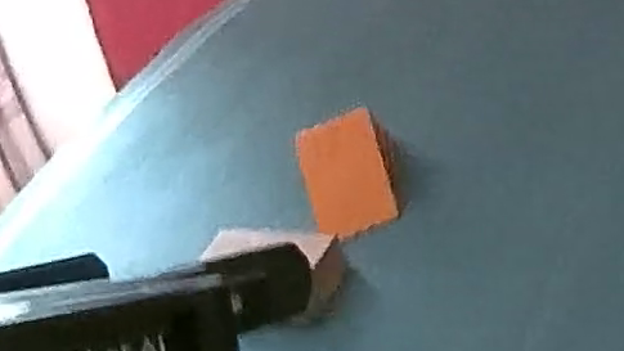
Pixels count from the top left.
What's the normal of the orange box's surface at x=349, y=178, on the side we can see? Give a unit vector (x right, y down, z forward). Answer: (-0.37, -0.16, -0.91)
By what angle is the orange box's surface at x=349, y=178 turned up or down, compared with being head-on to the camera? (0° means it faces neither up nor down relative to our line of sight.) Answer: 10° up
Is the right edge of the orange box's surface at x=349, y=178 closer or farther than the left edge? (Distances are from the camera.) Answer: Closer
